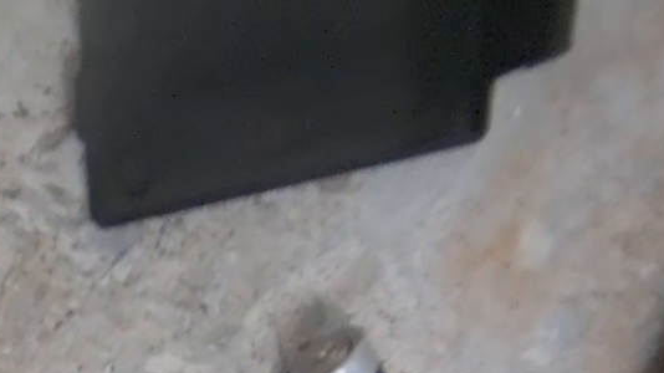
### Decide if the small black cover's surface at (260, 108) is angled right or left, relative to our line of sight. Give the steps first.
Normal (right, down, forward): [0.59, -0.06, -0.81]
Result: Right.

